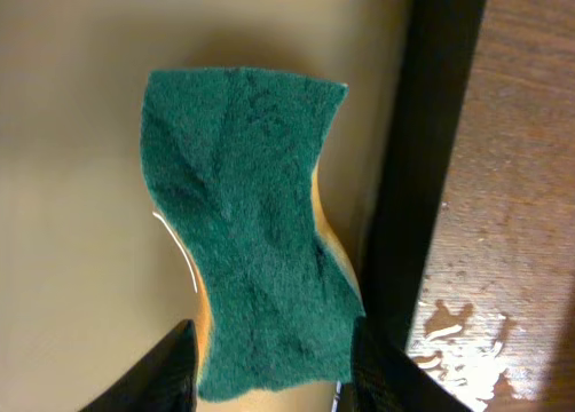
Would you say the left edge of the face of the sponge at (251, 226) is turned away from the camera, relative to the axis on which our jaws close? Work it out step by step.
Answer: Normal (right, down, forward): x=0.17, y=0.15, z=-0.97
Line between the fingertips: x=1.00, y=0.01, z=0.03
Result: No.
